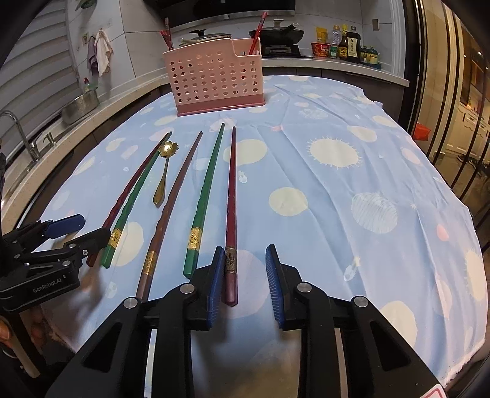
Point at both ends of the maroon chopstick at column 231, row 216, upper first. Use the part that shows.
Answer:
column 234, row 126 and column 231, row 306
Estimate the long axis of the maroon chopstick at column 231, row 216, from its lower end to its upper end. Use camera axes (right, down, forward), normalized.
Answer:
x=-0.03, y=-0.70, z=0.71
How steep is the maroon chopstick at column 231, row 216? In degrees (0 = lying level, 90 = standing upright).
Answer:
1°
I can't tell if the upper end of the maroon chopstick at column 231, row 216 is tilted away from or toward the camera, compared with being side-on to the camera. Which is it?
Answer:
away
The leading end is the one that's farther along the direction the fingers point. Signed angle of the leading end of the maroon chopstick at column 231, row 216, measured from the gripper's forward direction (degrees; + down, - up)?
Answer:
-32
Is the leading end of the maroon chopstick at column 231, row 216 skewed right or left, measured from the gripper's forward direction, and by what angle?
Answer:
3° left
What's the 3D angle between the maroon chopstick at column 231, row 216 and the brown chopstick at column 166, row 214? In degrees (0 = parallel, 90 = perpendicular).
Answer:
3°
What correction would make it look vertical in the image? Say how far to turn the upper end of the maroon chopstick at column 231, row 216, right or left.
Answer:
turn it 1° left
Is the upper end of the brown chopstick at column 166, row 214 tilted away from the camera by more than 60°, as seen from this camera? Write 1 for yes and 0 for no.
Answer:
0
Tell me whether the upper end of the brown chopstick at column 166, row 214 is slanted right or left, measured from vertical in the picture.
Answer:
right
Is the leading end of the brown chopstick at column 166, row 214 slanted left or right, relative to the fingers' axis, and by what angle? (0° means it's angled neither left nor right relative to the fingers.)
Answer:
1° right
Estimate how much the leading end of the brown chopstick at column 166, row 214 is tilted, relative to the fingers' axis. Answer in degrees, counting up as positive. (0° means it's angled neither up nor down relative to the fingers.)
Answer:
32
